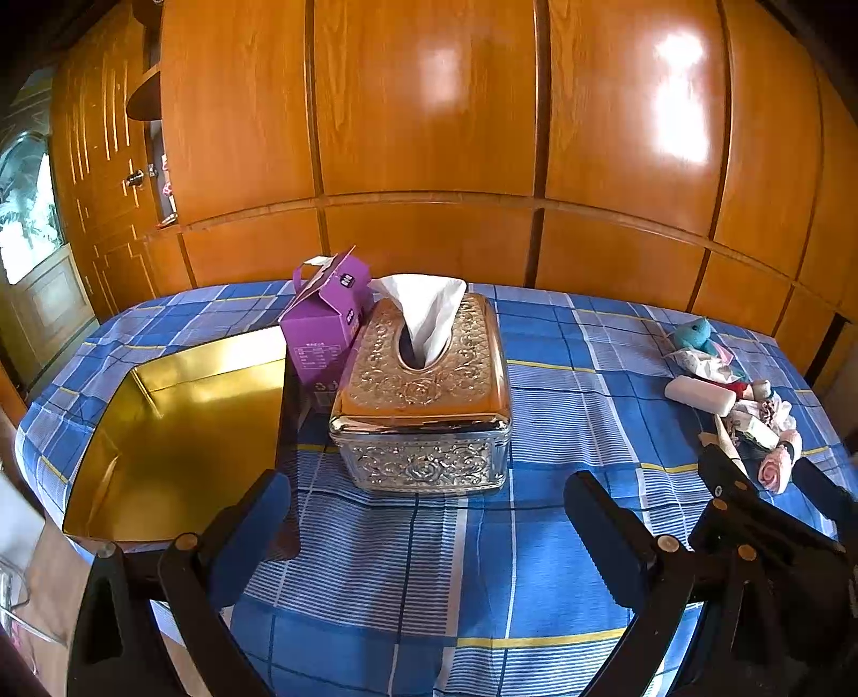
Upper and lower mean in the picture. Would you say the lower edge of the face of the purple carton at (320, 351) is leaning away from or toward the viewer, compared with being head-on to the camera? Away.
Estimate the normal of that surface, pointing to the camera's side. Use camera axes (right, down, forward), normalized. [-0.02, 0.59, -0.81]
